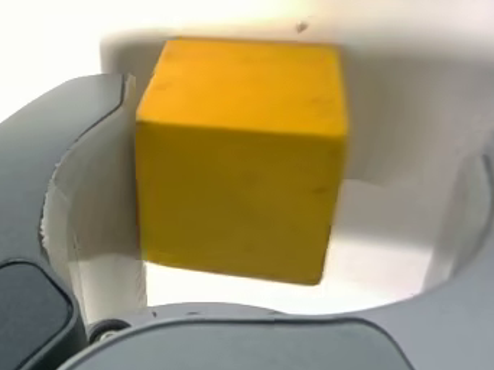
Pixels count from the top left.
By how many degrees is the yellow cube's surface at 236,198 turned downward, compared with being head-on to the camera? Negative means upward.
38
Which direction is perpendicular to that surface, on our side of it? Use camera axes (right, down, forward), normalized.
(-0.03, 0.59, -0.81)
